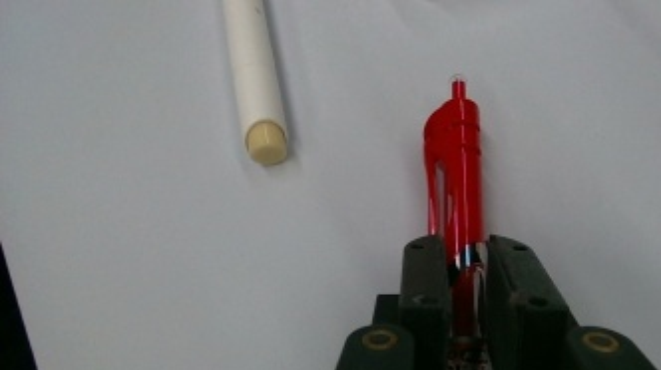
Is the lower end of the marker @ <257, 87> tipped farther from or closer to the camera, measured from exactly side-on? Closer to the camera
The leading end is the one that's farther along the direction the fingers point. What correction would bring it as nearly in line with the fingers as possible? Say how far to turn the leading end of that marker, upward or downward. Turn it 48 deg downward
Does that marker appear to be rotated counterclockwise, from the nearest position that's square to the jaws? Yep
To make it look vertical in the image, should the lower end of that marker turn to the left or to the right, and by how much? Turn it 10 deg to the left
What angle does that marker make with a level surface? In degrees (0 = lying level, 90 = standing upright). 4 deg
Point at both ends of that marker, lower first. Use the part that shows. <270, 164> and <242, 0>
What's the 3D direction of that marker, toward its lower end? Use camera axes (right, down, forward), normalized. x=0.18, y=0.82, z=-0.53
